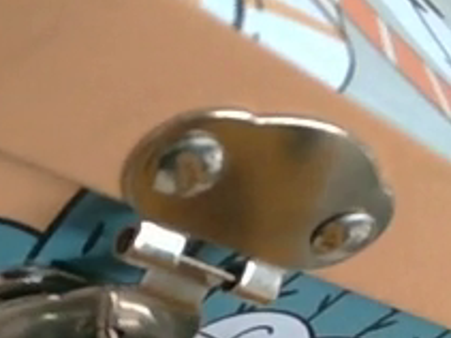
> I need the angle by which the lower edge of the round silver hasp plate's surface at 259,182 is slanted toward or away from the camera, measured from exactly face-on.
away by 44 deg
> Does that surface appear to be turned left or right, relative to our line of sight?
right
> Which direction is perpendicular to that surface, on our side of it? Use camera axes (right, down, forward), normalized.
[0.28, 0.65, -0.71]
